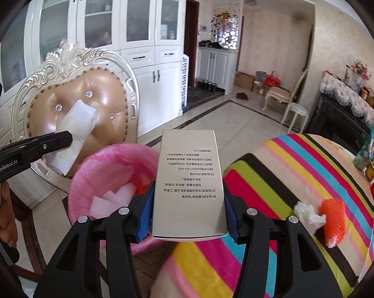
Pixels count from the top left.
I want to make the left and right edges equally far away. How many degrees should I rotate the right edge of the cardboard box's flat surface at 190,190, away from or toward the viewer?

turn it 3° toward the viewer

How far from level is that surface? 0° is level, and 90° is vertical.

11°

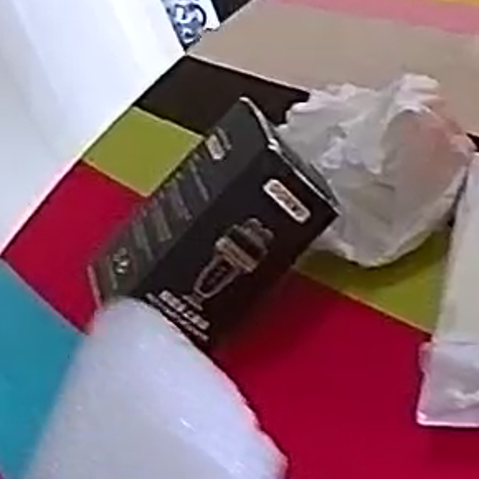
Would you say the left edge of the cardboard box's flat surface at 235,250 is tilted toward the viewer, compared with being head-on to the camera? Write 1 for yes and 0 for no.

1

